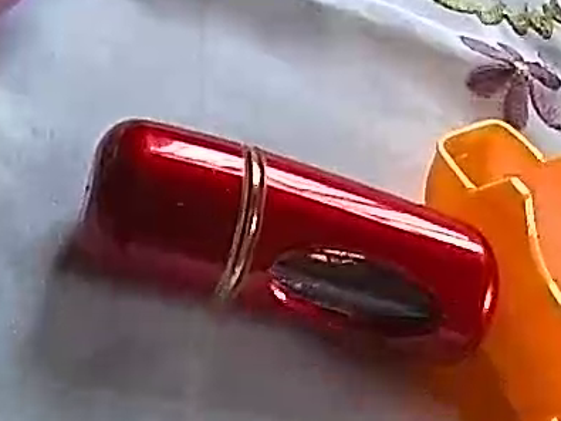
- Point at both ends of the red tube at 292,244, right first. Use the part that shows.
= 492,309 and 87,188
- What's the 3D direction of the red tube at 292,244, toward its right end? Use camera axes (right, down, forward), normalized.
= [0.93, 0.24, 0.27]
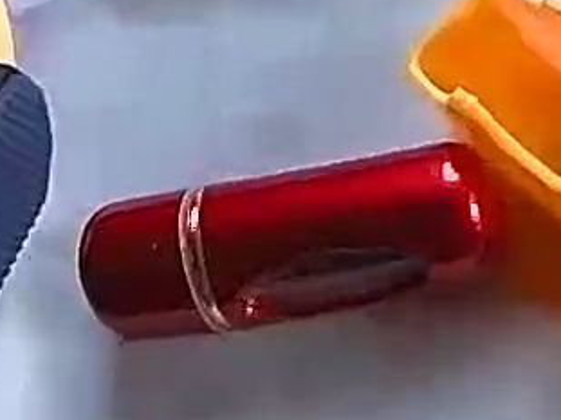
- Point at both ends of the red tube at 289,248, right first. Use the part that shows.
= 496,203 and 80,282
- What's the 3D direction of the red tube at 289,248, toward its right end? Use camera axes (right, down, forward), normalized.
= [0.95, -0.20, -0.26]
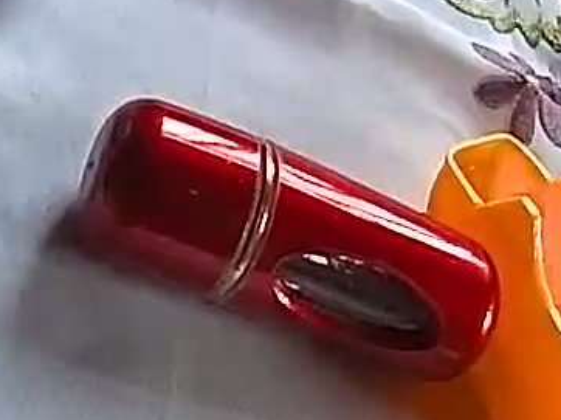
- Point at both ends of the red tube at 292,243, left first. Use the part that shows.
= 88,160 and 489,335
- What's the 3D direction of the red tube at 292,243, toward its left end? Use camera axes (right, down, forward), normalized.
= [-0.88, -0.35, -0.32]
